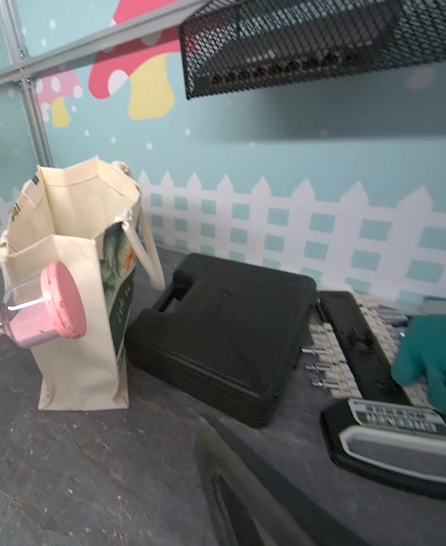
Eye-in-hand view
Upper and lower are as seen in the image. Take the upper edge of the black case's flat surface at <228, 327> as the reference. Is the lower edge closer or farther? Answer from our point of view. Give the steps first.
Normal (right, down, forward): (0.05, -0.80, -0.60)
Result: closer
